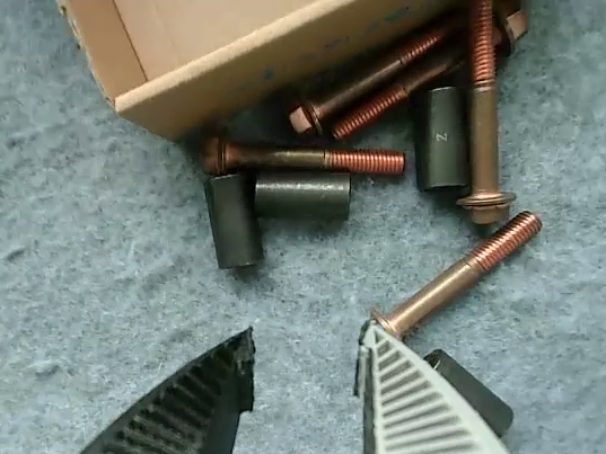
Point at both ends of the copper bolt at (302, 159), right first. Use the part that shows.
(405, 162) and (202, 156)
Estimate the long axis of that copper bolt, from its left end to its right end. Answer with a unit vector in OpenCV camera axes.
[1.00, 0.04, 0.02]
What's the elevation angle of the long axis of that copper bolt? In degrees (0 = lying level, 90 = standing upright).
5 deg.
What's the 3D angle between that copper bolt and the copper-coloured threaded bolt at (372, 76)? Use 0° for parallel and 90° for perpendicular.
34 deg.
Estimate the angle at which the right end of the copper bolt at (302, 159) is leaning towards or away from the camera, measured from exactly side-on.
1 deg away.
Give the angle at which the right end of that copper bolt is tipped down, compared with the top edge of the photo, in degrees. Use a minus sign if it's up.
2
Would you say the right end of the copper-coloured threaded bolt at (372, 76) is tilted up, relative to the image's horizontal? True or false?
True.
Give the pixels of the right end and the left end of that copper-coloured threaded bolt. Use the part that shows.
(462, 18) and (293, 127)
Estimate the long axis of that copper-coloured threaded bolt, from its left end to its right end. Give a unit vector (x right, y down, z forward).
[0.85, -0.53, 0.03]
